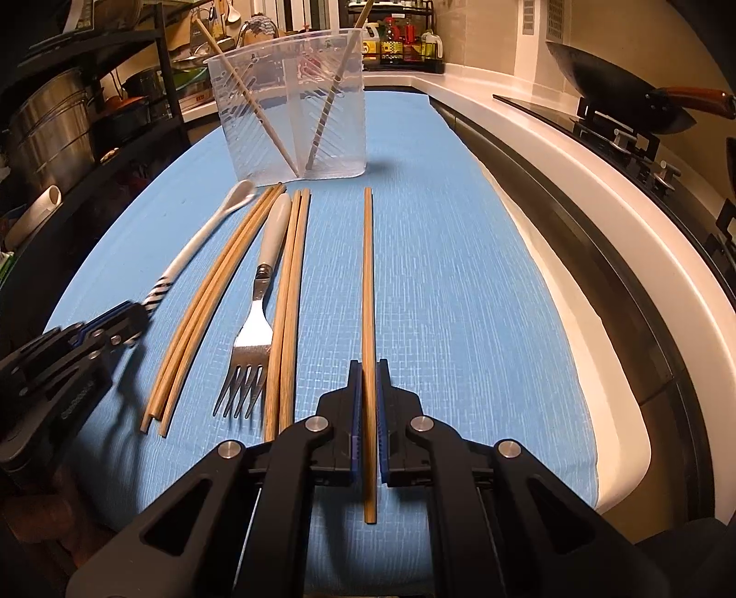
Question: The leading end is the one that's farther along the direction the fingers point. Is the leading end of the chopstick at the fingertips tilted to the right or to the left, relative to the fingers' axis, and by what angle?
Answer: 0 degrees

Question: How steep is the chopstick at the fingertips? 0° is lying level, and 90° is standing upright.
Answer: 0 degrees

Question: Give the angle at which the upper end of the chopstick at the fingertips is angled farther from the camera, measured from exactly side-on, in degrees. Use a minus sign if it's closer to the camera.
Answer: 43

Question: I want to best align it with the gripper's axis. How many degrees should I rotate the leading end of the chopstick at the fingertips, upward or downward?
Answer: turn it 35 degrees down

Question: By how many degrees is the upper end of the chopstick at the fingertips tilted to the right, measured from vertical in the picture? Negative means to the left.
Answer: 0

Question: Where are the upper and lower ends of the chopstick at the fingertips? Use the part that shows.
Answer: [367, 187] and [370, 523]

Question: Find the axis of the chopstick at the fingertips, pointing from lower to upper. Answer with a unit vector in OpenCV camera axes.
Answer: x=-0.01, y=-0.76, z=0.65

